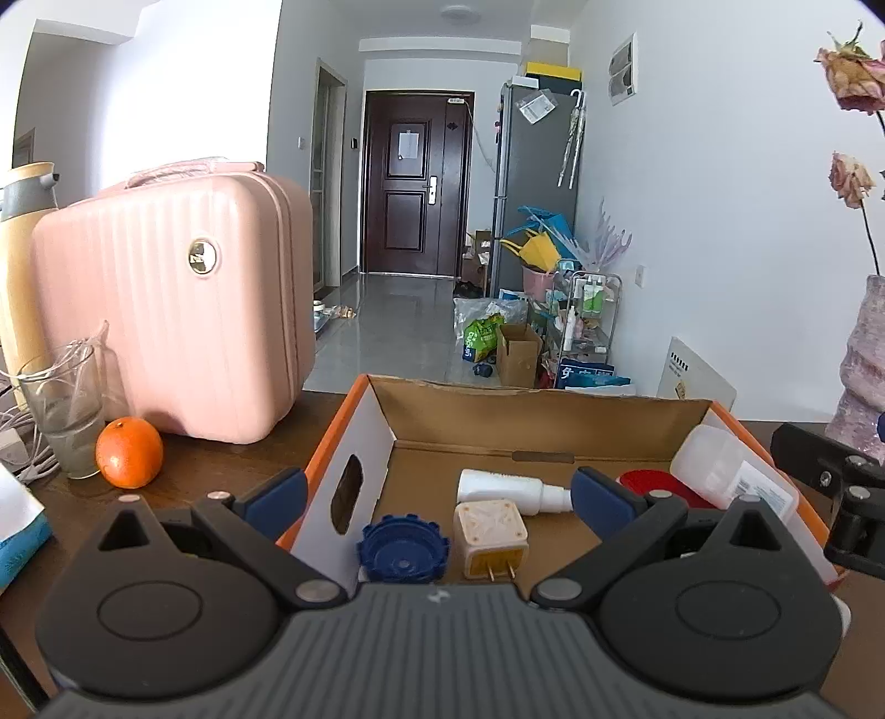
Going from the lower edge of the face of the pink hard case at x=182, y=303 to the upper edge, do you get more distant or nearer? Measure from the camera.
Nearer.
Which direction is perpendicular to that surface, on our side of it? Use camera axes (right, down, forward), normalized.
[0.01, 0.40, -0.92]
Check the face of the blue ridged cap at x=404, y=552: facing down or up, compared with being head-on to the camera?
Up.
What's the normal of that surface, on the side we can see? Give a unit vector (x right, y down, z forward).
[0.05, -0.85, -0.52]
